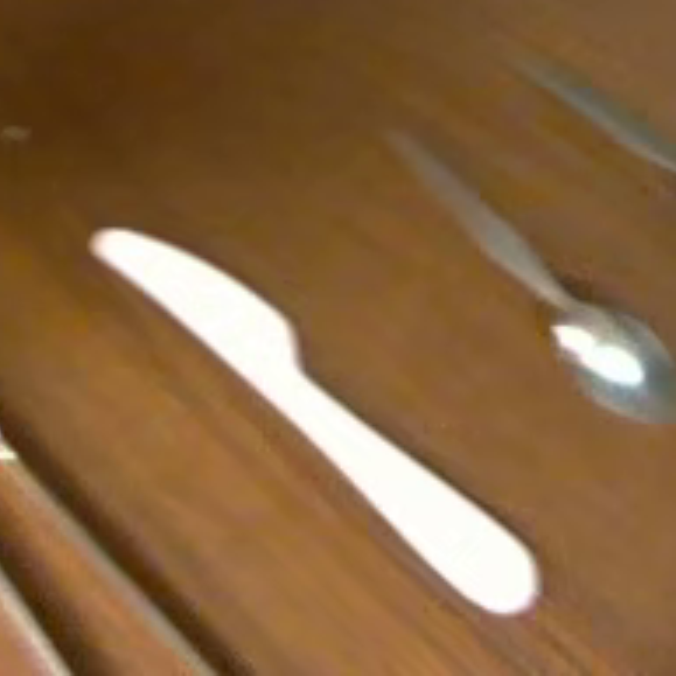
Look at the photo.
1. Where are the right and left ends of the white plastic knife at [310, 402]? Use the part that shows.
[525, 611] and [117, 213]
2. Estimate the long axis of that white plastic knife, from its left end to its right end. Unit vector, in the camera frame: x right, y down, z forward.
[0.71, 0.64, -0.28]
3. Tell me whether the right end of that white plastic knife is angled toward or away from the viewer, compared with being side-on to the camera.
Toward.
